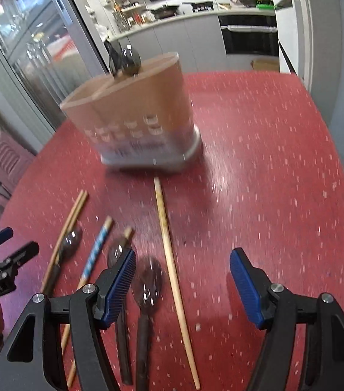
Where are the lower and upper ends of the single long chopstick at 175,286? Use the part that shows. 198,390 and 156,177
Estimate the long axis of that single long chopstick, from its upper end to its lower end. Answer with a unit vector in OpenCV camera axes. [0.16, 0.79, -0.59]
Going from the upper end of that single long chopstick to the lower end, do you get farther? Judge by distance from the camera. Nope
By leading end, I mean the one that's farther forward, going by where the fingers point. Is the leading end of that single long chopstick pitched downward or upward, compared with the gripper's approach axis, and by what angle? Upward by 42 deg
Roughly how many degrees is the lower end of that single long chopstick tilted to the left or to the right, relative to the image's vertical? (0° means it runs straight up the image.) To the right by 11 deg
